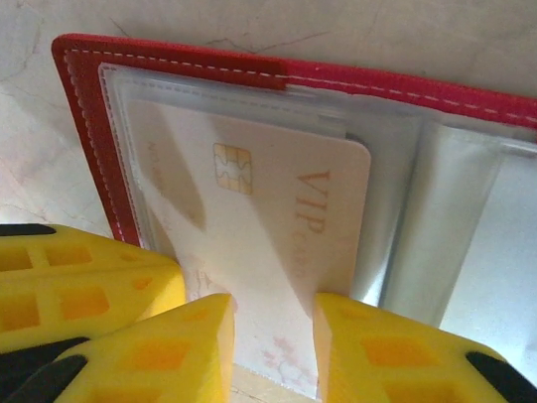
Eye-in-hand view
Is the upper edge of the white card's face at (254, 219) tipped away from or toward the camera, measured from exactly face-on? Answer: toward
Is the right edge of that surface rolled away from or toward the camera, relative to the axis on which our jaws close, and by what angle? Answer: 26 degrees toward
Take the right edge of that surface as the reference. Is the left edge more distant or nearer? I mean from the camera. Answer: more distant
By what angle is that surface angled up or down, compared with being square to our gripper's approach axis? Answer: 5 degrees down
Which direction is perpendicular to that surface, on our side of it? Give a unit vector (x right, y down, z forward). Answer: [-0.44, 0.54, -0.72]
